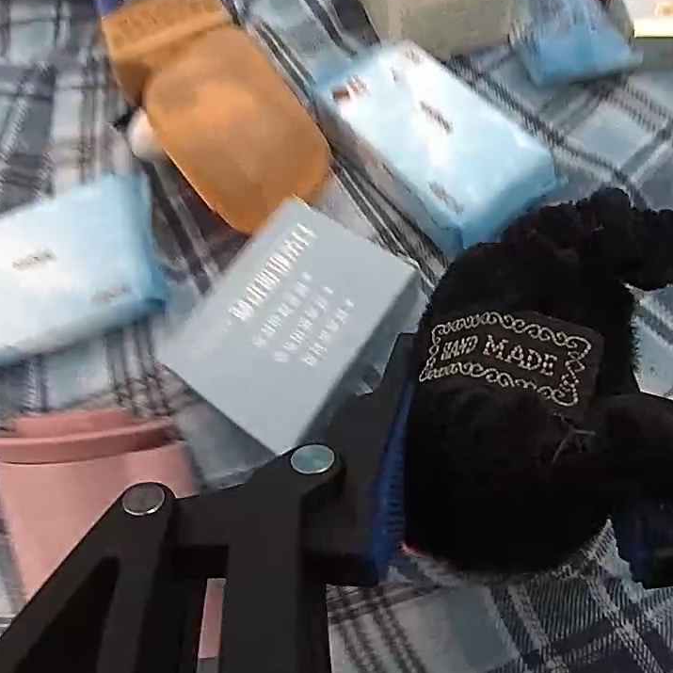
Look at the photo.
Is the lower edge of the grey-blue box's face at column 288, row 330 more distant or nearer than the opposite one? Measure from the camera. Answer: Nearer
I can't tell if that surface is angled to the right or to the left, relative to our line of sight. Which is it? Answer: Left
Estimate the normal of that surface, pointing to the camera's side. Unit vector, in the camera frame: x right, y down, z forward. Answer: [-0.16, -0.35, -0.92]
